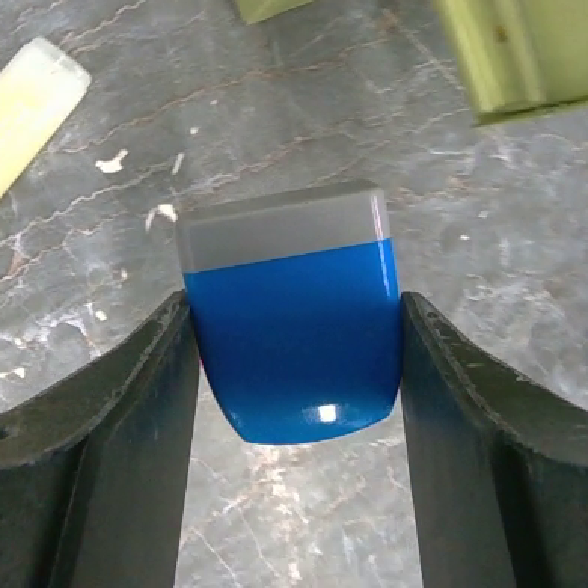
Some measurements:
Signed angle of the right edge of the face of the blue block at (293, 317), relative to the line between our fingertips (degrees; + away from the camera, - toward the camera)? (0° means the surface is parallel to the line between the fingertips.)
2
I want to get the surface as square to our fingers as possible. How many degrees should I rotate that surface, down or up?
Turn it 40° down
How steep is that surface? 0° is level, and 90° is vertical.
20°
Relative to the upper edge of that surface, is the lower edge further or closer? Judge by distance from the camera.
Further
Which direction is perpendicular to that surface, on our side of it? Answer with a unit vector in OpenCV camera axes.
(0.02, 0.29, -0.96)
